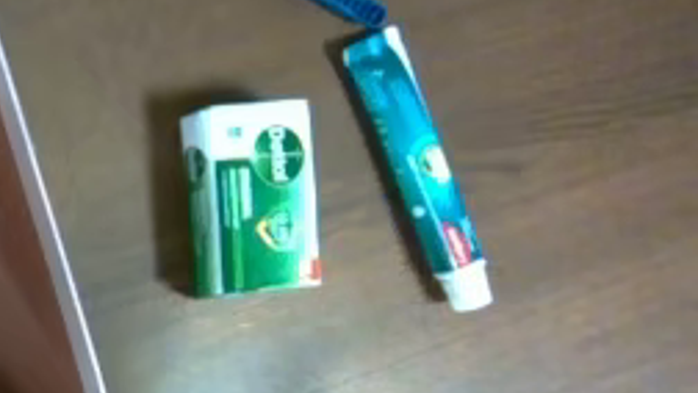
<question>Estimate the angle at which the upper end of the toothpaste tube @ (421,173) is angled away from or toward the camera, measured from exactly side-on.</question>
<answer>6° toward</answer>
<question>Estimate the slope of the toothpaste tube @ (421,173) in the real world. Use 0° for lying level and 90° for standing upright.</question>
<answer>4°</answer>
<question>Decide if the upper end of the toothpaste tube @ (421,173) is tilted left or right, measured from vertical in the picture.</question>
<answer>left</answer>
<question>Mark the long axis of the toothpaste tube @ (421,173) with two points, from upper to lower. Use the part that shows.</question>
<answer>(368,37) and (473,309)</answer>
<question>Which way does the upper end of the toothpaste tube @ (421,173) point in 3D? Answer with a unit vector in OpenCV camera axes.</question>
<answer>x=-0.36, y=-0.93, z=-0.10</answer>
